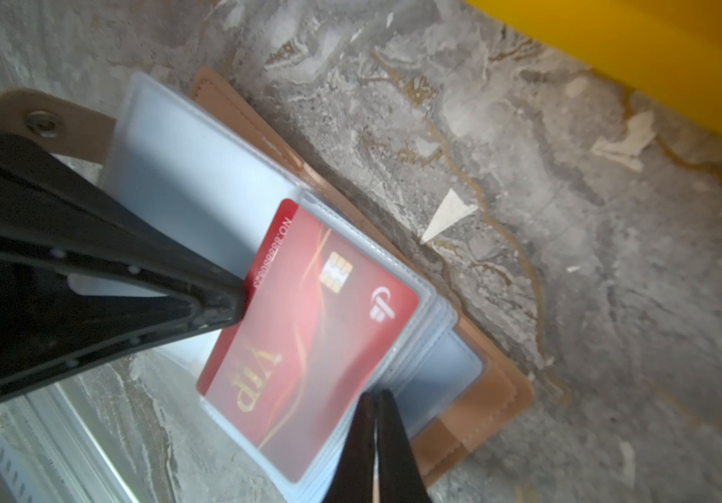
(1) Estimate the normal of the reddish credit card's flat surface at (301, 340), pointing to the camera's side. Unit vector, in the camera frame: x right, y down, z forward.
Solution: [-0.30, 0.12, -0.95]
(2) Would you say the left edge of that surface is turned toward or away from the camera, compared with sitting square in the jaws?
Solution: away
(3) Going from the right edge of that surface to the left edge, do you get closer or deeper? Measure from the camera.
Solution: deeper
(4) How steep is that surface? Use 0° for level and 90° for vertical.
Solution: 6 degrees
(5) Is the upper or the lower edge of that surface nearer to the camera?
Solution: upper
